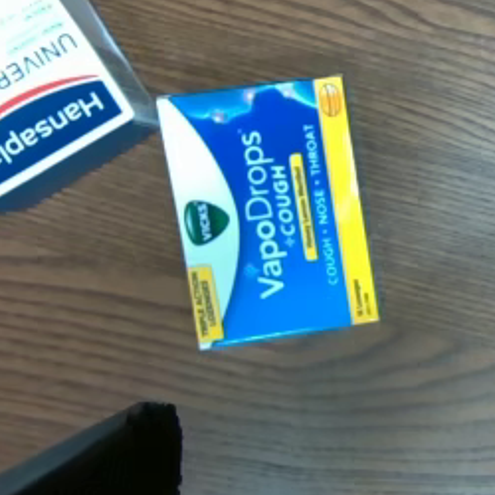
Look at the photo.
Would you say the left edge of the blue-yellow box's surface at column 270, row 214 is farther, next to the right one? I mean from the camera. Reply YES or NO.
YES
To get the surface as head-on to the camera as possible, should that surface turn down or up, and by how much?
Turn it 2° up
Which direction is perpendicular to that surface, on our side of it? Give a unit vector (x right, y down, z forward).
x=-0.21, y=0.08, z=-0.97
